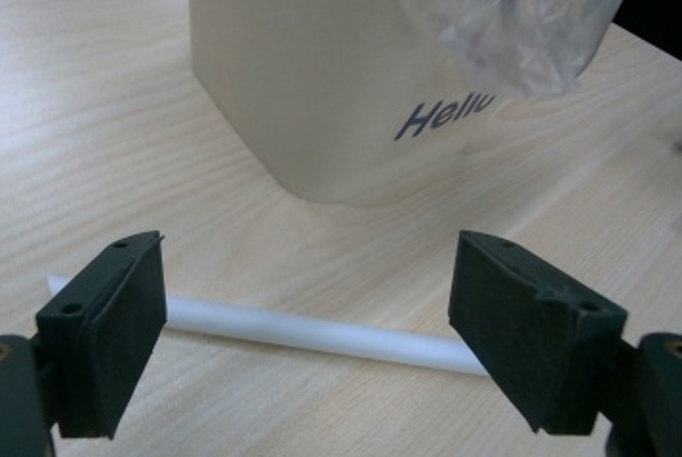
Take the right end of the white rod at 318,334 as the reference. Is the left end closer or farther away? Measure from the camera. Closer.
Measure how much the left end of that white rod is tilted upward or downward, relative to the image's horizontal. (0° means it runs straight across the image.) 9° up.
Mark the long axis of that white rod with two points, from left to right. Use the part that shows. 165,310 and 485,360
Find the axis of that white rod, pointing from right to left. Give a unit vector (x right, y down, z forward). x=-0.96, y=-0.17, z=-0.22
